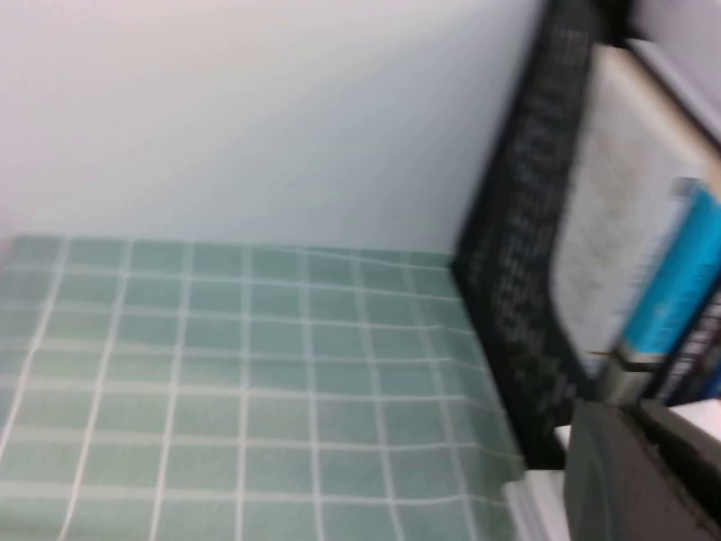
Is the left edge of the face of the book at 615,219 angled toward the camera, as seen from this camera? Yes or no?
No
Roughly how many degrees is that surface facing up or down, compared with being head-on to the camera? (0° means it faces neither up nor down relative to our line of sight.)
4° up
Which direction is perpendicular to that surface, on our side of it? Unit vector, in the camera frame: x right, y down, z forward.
x=-0.98, y=-0.01, z=-0.22
